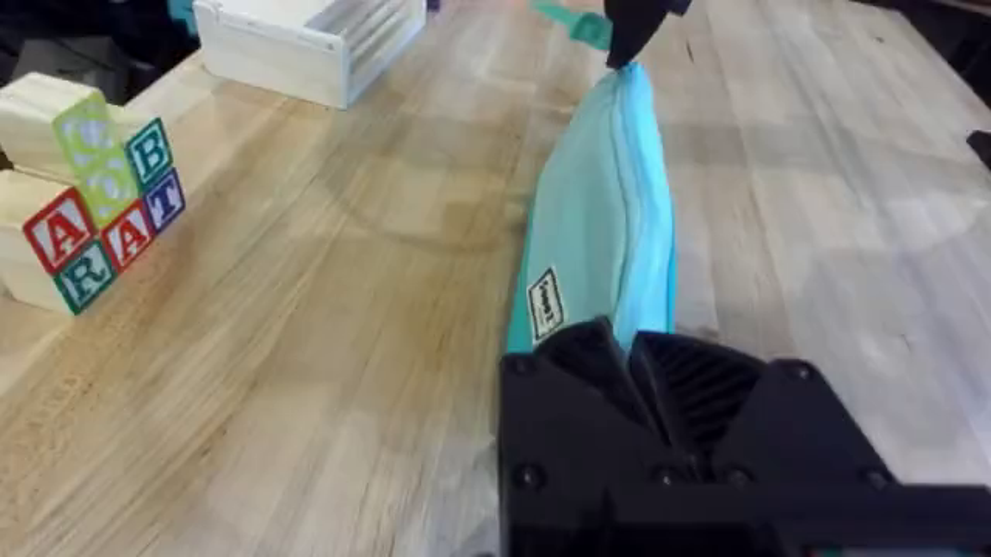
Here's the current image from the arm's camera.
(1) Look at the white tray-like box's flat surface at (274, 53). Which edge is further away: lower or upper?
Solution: the lower edge
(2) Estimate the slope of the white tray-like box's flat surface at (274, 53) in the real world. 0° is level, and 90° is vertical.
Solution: 89 deg
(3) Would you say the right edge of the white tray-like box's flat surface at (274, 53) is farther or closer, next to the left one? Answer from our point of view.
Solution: closer
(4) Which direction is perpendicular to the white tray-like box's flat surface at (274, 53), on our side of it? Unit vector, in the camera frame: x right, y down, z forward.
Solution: (-0.24, 0.69, -0.69)
